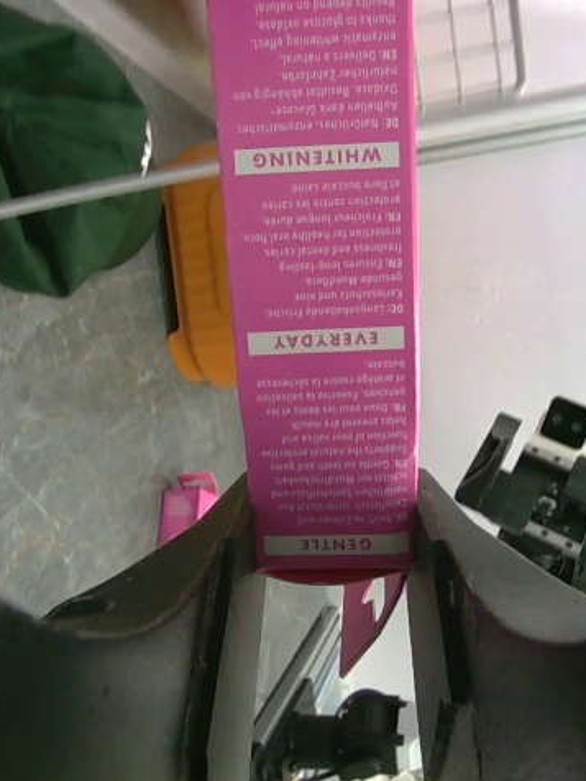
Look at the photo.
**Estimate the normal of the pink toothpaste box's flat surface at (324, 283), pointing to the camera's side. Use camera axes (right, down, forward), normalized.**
[-0.08, 0.23, -0.97]

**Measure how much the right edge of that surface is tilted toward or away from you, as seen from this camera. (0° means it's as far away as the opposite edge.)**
Toward me by 2°.

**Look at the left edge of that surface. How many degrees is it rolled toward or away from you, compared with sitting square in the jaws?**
0°.

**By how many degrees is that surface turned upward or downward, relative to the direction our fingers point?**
Upward by 37°.

